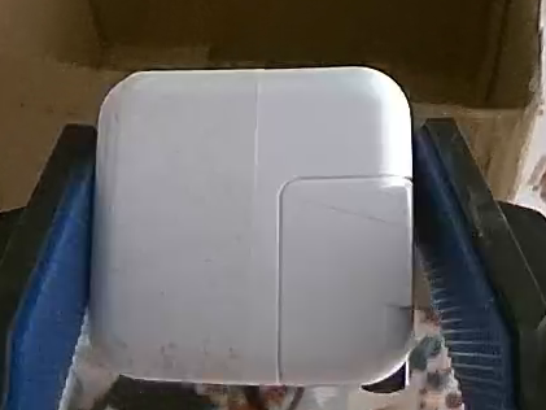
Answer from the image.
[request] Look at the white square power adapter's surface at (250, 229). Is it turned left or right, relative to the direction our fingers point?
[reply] left
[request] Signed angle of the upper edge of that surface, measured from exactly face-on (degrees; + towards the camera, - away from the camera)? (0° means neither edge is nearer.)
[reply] -3
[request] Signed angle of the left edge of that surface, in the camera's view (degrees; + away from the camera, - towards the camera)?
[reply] 7
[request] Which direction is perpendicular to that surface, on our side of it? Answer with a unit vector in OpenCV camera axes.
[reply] (-0.09, -0.09, -0.99)
